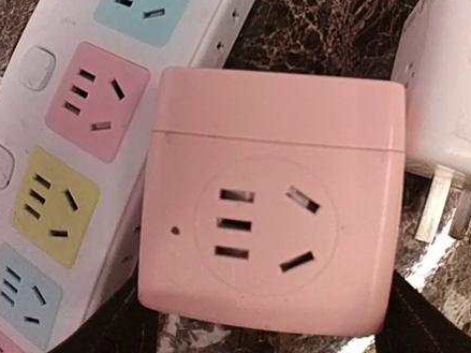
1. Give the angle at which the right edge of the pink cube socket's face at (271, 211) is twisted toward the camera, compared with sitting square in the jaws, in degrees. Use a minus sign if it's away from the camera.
5
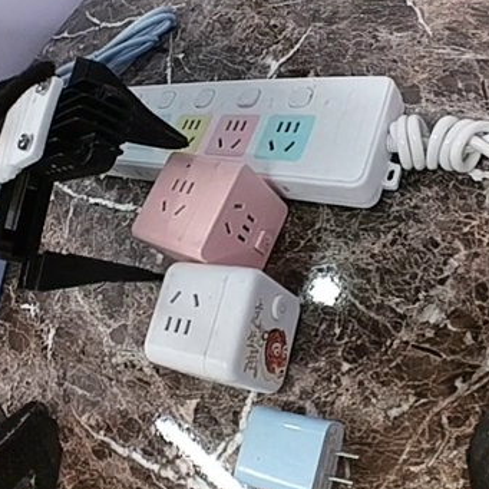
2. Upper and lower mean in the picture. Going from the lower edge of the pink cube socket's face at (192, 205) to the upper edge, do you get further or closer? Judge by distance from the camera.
Further.
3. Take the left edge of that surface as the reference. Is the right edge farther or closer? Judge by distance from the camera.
Closer.
